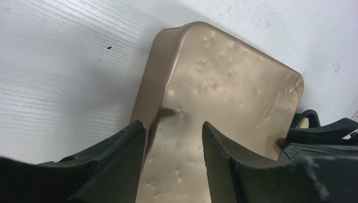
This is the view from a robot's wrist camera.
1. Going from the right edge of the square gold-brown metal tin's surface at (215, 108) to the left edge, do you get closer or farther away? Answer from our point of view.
Closer.
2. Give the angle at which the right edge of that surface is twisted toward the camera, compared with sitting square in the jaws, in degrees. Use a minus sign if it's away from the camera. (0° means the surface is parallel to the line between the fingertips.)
-26
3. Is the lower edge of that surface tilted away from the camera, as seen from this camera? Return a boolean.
True
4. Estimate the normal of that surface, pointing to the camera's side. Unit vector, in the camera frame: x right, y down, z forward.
x=0.43, y=0.24, z=-0.87
